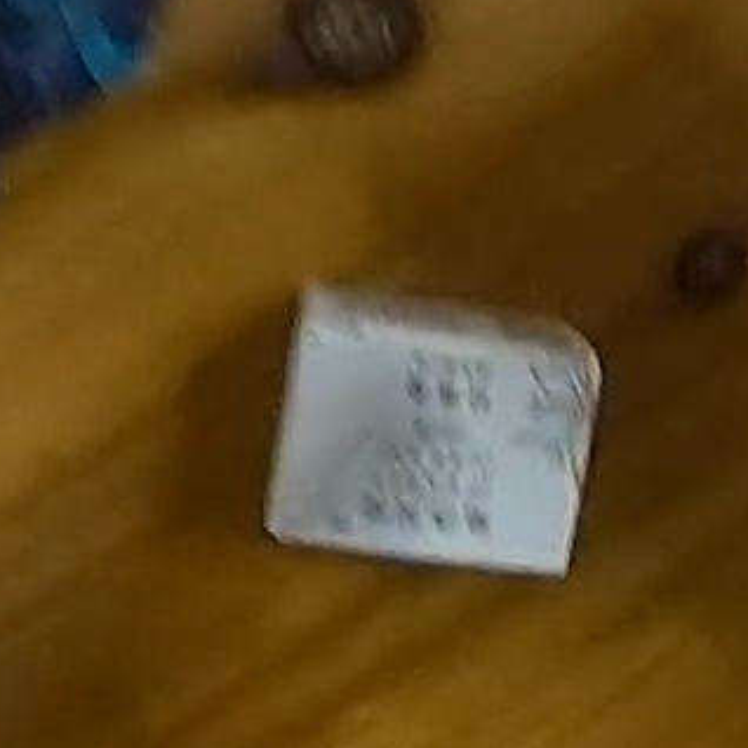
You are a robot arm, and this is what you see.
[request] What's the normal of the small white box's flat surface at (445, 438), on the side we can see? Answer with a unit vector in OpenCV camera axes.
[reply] (0.04, 0.19, -0.98)
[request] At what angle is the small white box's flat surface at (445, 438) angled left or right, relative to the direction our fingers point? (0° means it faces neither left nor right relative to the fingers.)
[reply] 2° right
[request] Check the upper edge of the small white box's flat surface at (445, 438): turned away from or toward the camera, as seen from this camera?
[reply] Toward
